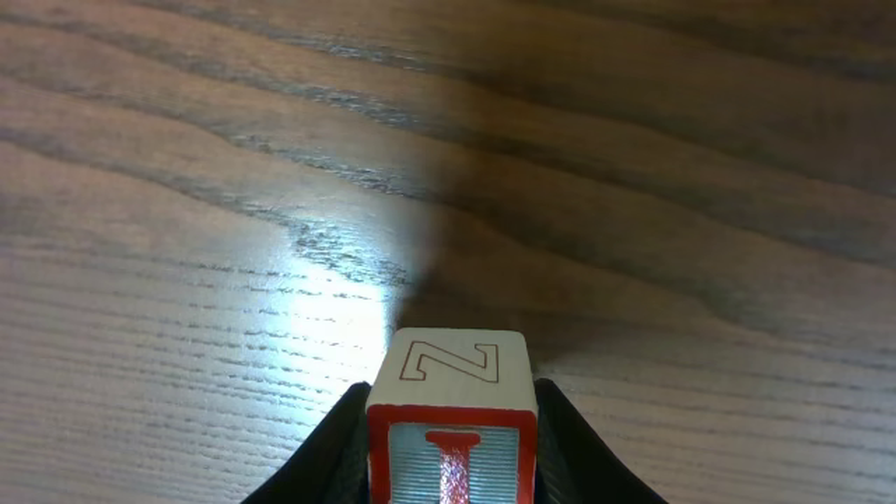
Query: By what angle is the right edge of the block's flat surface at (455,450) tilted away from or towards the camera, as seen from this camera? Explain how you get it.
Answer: Normal (right, down, forward): x=-0.04, y=0.25, z=-0.97
Result: towards by 2 degrees
